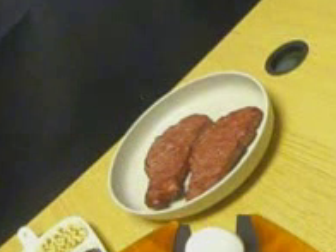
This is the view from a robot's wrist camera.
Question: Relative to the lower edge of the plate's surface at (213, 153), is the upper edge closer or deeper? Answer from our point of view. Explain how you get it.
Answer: Normal (right, down, forward): (-0.59, -0.64, -0.50)
Result: deeper

